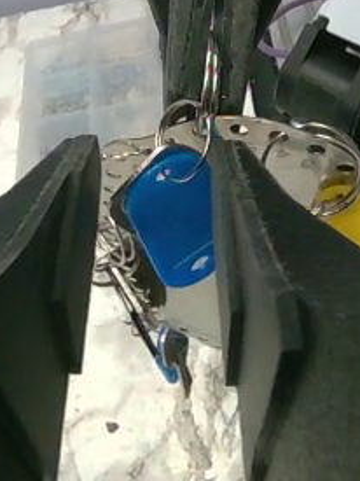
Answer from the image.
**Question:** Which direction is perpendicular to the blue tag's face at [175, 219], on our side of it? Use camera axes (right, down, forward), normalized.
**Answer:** x=-0.26, y=0.22, z=-0.94

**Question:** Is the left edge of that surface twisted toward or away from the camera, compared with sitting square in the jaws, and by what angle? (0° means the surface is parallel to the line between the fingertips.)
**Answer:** 15° away

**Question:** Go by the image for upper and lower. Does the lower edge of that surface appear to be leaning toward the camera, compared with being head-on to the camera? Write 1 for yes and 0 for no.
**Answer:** 0

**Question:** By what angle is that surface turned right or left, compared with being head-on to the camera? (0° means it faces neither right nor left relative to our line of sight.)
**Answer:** 16° left

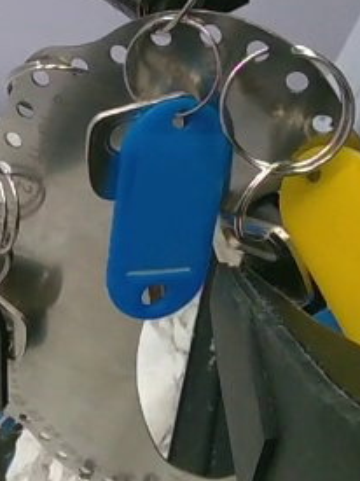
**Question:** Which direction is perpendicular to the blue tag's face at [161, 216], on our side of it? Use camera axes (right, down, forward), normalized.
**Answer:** x=0.10, y=0.45, z=-0.89

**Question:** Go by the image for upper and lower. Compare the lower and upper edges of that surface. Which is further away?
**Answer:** lower

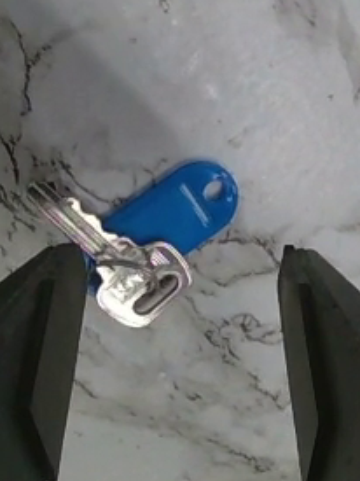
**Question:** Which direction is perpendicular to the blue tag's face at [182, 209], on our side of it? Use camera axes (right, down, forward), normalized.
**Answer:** x=0.30, y=0.40, z=-0.86

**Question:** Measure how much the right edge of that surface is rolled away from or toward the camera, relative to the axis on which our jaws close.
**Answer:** 20° away

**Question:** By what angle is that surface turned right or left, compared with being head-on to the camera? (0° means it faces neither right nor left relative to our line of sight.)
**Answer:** 19° right

